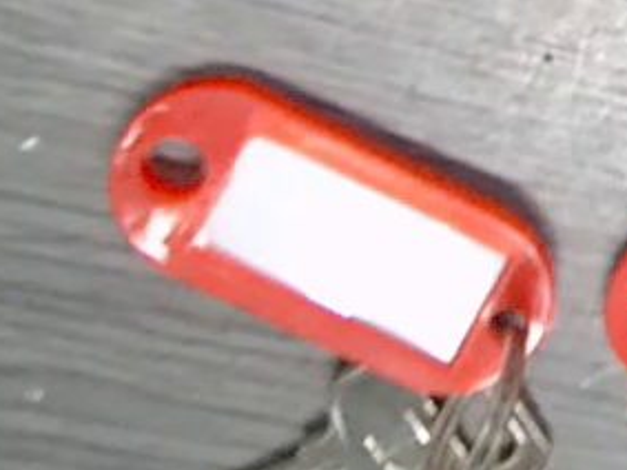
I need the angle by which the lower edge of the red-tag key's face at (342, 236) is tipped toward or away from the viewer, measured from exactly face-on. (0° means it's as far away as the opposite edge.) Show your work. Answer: Normal (right, down, forward): (-0.19, 0.50, -0.84)
Result: Away from the viewer by 31 deg.
